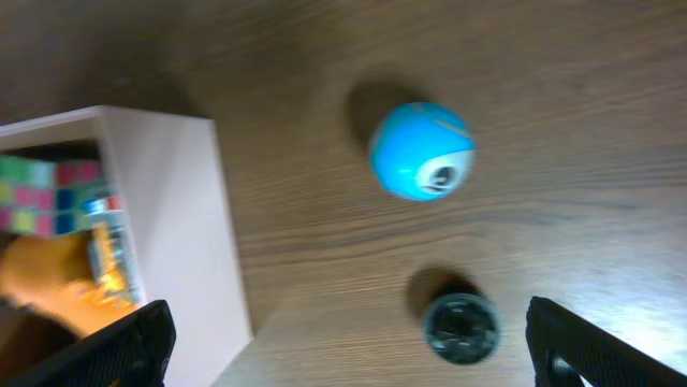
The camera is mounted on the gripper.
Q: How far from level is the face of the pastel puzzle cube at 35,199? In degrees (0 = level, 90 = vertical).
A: 2 deg
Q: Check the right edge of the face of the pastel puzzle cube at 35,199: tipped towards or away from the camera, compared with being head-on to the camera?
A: towards
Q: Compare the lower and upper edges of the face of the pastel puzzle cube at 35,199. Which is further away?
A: lower
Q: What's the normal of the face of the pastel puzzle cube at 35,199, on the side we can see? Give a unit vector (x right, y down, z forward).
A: x=-0.20, y=0.15, z=-0.97
